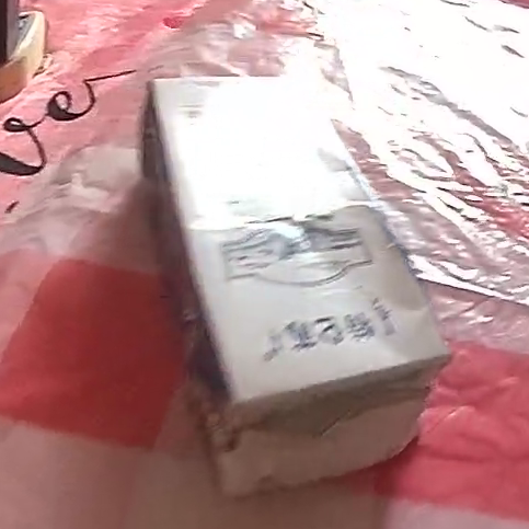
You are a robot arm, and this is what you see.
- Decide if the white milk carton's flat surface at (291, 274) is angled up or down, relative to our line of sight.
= Up
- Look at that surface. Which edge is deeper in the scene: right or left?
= Right
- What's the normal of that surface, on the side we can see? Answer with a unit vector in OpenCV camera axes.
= (0.18, -0.72, -0.67)
